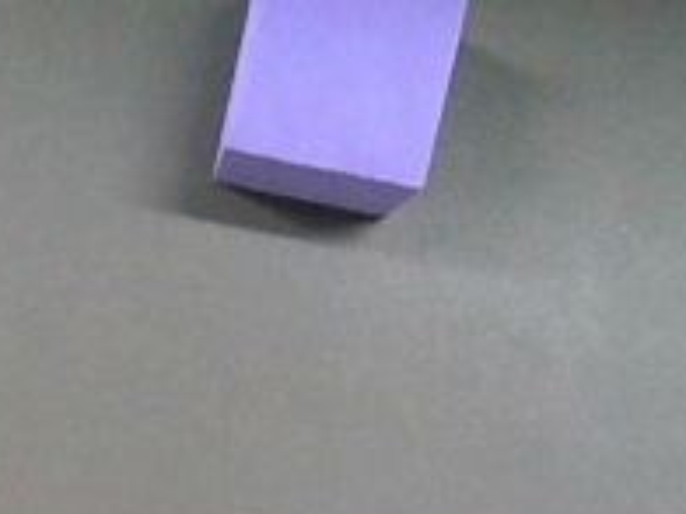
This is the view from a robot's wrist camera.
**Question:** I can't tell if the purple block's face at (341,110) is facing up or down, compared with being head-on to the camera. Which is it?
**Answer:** up

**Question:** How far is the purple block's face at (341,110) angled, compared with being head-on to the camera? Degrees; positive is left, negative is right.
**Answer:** -2

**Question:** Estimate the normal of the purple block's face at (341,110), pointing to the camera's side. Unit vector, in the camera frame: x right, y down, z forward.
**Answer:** x=0.05, y=-0.09, z=-1.00

